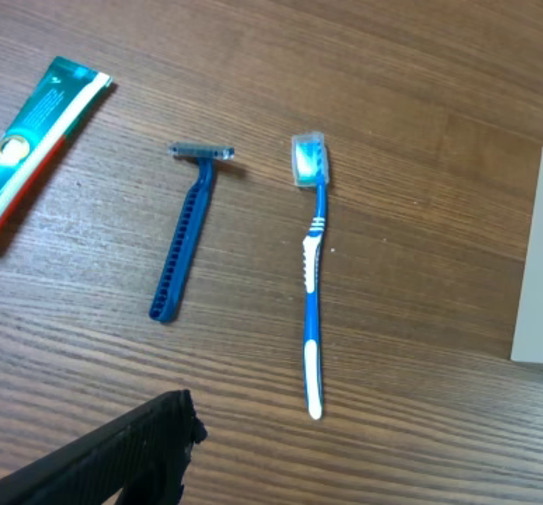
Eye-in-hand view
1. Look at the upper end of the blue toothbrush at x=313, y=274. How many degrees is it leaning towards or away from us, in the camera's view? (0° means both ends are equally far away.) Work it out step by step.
Ends: upper x=316, y=132; lower x=310, y=419
Axis, lower to upper (right, down, forward): x=0.04, y=-0.99, z=0.16
Result: away from us by 7°
